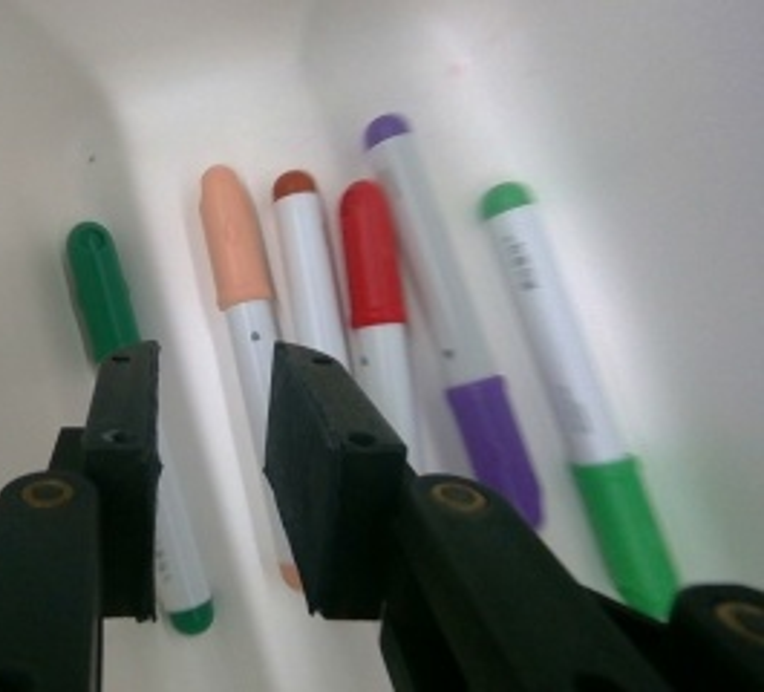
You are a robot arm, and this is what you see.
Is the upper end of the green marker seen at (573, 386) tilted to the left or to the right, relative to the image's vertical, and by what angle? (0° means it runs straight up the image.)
left by 20 deg
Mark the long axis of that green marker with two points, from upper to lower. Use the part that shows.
(500, 185) and (657, 618)
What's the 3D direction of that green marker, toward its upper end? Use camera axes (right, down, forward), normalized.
(-0.29, -0.96, 0.05)
